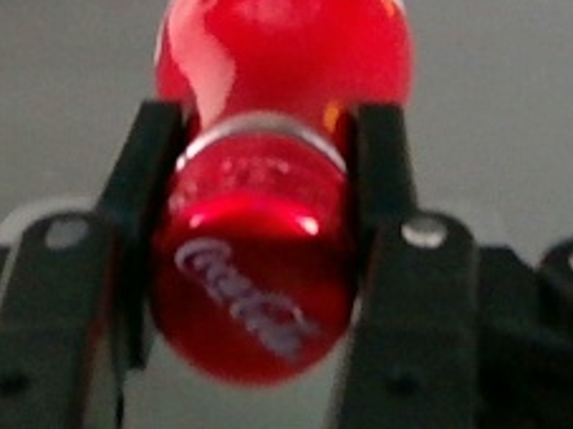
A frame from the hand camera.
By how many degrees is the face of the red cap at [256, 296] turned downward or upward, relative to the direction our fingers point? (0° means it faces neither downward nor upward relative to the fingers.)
3° down
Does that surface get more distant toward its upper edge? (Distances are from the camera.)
no
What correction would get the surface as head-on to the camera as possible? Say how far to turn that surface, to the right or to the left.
turn it 6° right
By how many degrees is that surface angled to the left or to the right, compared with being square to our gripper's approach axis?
2° left
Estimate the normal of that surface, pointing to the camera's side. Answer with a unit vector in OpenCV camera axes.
(-0.06, 0.53, -0.84)
